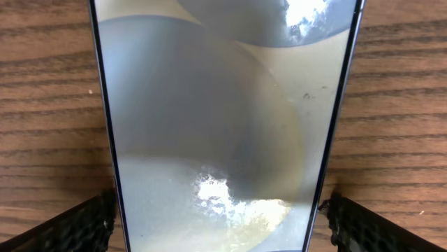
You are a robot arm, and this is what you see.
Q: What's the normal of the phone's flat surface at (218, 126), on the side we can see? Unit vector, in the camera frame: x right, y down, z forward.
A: (0.00, 0.35, -0.94)
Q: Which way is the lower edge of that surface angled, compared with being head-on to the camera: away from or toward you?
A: away
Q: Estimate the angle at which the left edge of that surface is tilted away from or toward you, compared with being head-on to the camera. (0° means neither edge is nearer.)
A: away by 1°
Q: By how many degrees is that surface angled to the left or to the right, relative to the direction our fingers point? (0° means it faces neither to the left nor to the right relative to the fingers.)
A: 0°
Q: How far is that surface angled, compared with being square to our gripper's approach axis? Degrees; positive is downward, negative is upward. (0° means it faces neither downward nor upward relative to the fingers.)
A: -6
